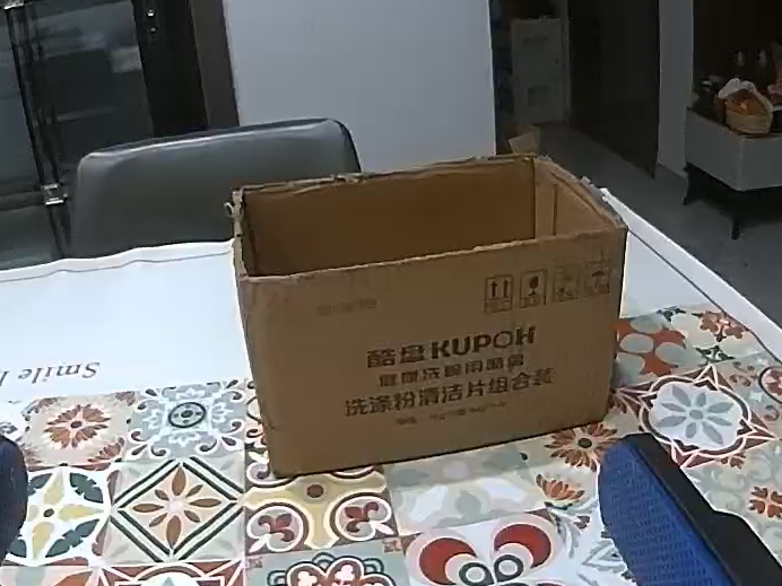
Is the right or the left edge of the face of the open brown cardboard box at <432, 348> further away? The right edge.
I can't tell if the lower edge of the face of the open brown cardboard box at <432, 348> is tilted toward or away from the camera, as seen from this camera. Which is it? Away from the camera.
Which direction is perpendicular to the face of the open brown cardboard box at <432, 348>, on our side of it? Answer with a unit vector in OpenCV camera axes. (0.18, 0.50, -0.85)
